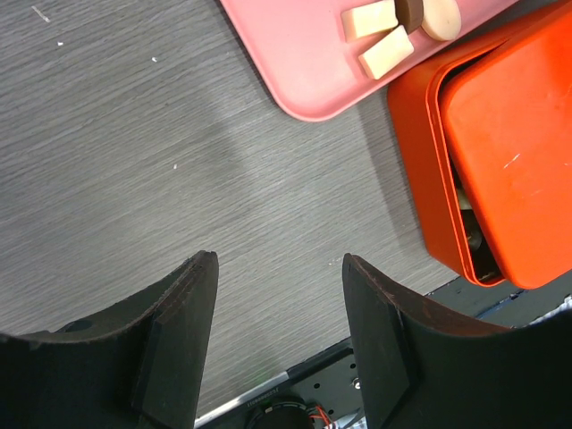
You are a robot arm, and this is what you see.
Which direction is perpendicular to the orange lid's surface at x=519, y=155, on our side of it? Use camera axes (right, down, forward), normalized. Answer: x=0.18, y=0.30, z=-0.94
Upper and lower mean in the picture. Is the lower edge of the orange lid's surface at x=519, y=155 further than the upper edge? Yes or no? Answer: yes
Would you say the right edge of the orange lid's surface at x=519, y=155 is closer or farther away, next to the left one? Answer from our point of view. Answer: farther away
